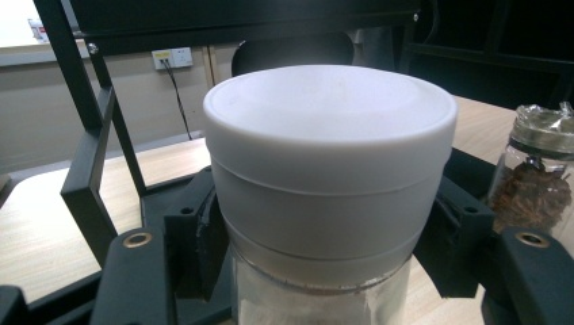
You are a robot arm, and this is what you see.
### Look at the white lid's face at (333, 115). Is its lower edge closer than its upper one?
yep

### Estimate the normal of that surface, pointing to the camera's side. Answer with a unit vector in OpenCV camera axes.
x=-0.01, y=-0.85, z=-0.53

